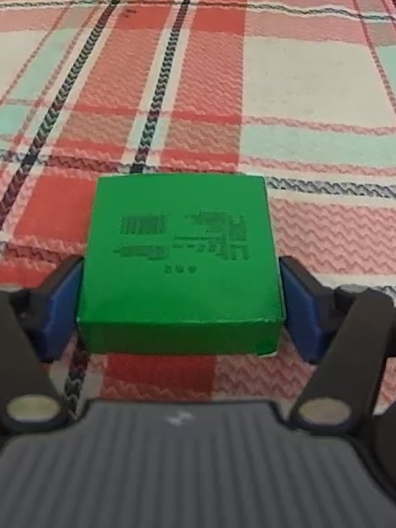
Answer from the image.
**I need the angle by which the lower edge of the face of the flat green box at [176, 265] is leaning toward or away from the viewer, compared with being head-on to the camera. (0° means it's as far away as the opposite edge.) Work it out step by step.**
Normal (right, down, forward): [0.00, -0.58, -0.82]
Result: Toward by 35°.

